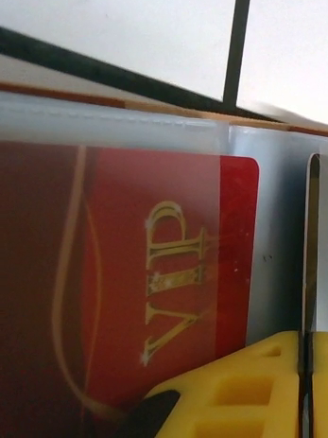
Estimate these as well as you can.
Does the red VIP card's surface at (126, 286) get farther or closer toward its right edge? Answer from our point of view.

Farther.

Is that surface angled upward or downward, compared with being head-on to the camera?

Downward.

